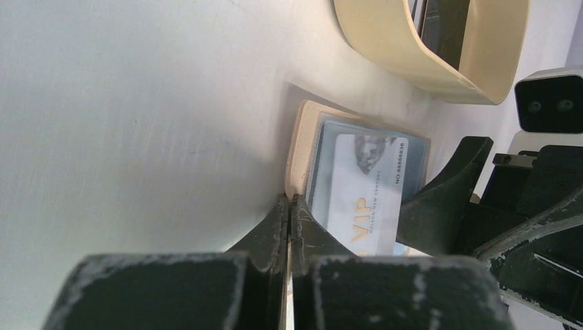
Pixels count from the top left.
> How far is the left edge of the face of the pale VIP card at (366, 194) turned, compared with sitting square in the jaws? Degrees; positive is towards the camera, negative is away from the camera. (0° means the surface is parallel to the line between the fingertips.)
30
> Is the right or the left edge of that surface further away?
The right edge
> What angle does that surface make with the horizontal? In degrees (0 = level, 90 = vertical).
11°
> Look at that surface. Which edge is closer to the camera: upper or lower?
The upper edge
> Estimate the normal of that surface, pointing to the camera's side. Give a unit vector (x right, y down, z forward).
[0.50, 0.13, -0.86]
